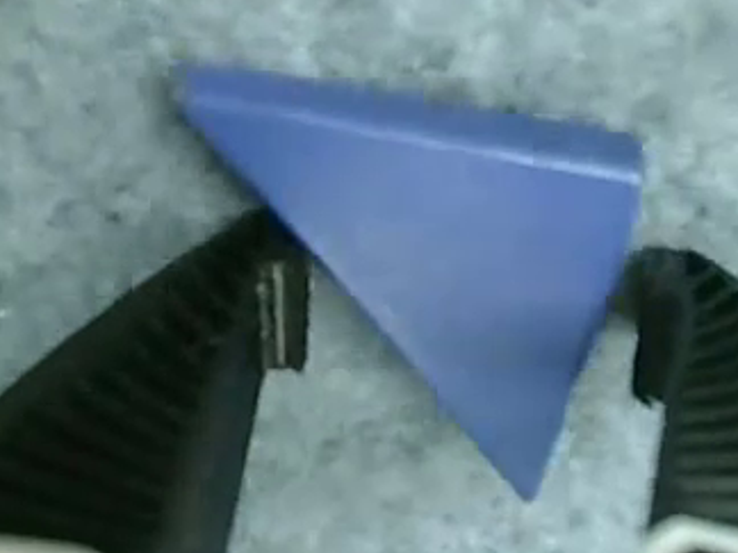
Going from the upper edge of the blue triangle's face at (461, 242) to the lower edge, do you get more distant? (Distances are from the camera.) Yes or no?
yes
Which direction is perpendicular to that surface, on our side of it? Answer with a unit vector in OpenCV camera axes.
(-0.10, 0.60, -0.79)
